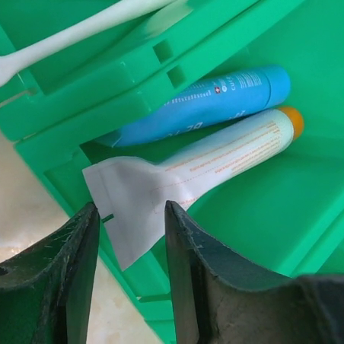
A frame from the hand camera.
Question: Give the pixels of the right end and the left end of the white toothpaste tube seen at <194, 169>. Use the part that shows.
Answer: <299, 113> and <96, 221>

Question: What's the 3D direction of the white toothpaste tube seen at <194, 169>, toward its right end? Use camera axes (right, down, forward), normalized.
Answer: (0.70, -0.36, 0.62)

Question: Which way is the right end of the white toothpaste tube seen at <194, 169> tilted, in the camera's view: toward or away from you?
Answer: Away

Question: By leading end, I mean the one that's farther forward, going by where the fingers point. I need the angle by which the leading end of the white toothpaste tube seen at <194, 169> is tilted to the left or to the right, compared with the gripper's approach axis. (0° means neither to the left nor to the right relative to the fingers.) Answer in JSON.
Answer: {"direction": "right", "degrees": 50}

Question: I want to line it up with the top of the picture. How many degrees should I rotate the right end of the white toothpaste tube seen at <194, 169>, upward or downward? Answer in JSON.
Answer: {"turn": "down", "degrees": 28}

